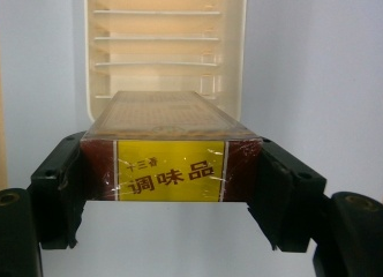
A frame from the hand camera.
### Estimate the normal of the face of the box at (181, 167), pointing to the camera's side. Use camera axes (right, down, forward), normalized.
[0.19, 0.30, -0.93]

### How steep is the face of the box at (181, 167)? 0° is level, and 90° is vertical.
8 degrees

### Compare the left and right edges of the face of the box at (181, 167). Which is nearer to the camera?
Left

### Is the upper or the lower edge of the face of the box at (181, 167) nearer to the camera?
Upper

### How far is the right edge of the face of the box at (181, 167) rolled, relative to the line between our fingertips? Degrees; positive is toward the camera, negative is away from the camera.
0

